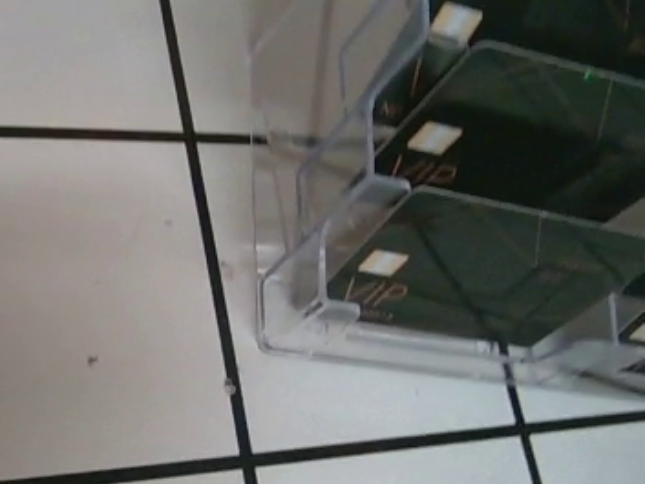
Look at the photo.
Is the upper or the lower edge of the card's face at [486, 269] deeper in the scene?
The lower edge
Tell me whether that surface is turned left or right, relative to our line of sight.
Right
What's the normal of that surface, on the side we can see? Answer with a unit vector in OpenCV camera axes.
[0.22, 0.77, -0.60]
